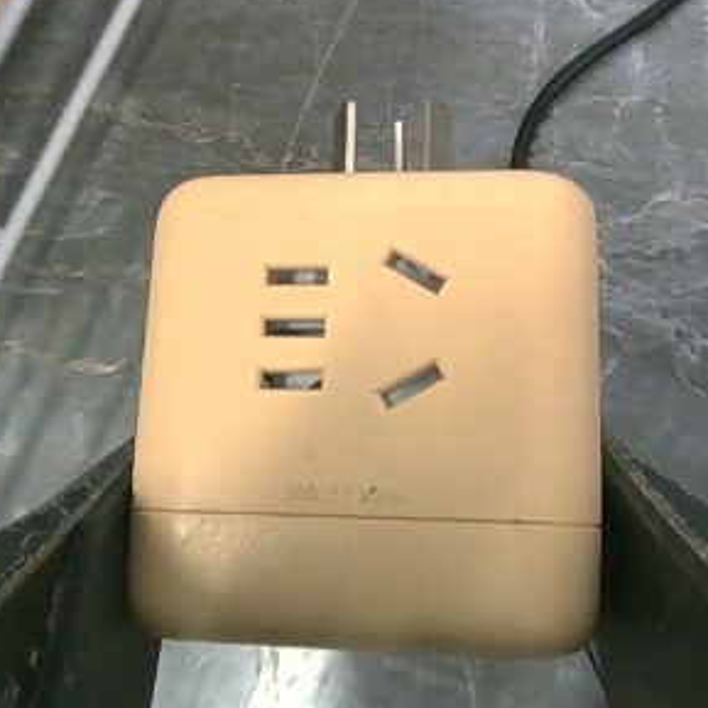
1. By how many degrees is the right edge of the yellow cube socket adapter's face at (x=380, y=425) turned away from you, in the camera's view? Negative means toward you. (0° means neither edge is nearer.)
-7
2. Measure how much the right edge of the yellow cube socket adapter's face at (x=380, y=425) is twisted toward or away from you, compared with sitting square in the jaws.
toward by 6 degrees
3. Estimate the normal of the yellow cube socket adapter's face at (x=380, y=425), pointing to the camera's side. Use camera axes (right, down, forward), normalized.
[-0.14, -0.18, -0.97]
